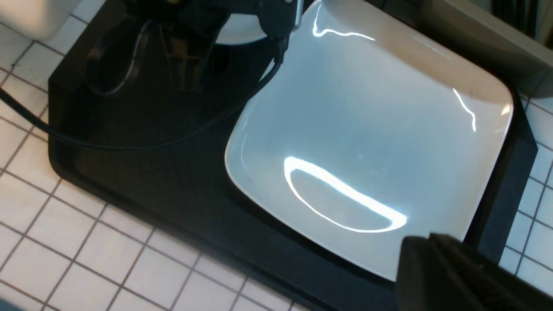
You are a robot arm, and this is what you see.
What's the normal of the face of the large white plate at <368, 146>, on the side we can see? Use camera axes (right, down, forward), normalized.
(0.10, -0.22, -0.97)
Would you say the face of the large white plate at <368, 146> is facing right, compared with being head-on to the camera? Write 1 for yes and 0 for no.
1
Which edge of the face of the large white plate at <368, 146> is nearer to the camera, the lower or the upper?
the lower edge
